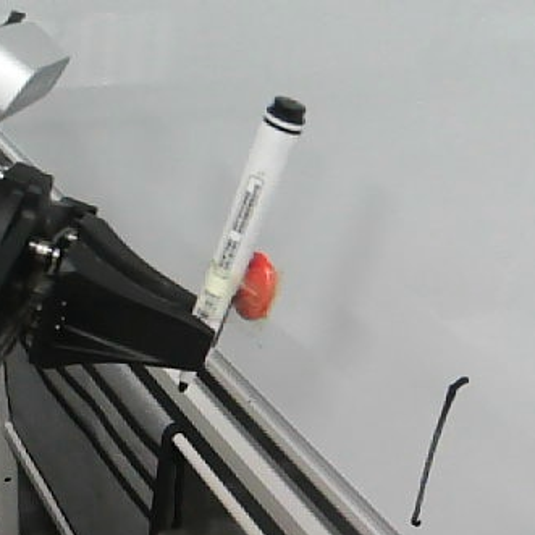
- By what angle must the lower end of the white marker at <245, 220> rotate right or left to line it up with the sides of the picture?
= Turn it 20 degrees right.
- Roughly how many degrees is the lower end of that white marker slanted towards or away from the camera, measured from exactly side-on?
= 23 degrees away.
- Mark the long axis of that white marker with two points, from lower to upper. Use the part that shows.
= <203, 334> and <290, 98>
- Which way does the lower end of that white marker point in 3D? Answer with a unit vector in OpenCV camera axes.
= (-0.34, 0.84, 0.43)
